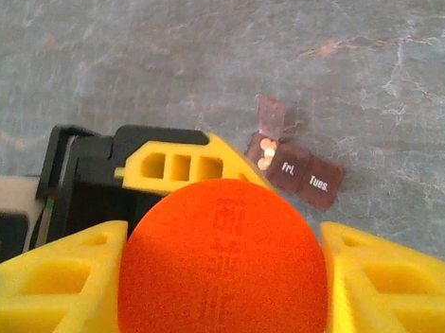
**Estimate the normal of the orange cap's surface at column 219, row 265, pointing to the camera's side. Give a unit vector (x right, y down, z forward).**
[0.06, -0.24, -0.97]

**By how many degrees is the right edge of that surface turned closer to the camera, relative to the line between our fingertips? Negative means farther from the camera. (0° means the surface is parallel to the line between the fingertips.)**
-4

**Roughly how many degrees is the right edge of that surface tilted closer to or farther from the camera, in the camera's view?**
3 degrees farther

